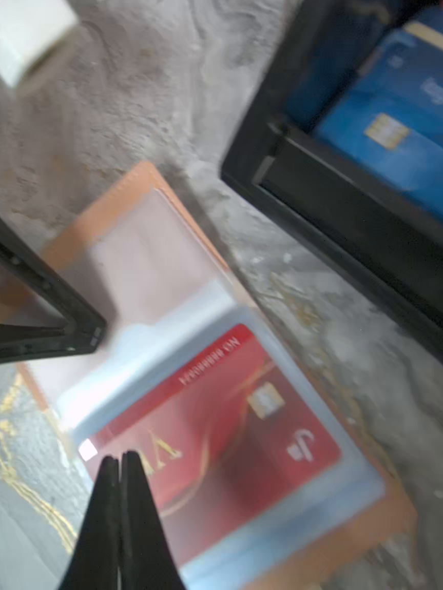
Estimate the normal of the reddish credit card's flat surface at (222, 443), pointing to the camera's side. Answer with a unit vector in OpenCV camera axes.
(0.00, -0.13, -0.99)

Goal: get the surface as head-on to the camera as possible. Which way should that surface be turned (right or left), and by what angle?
Turn it right by 1°

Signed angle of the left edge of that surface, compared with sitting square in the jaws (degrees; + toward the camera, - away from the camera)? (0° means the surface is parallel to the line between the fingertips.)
-17

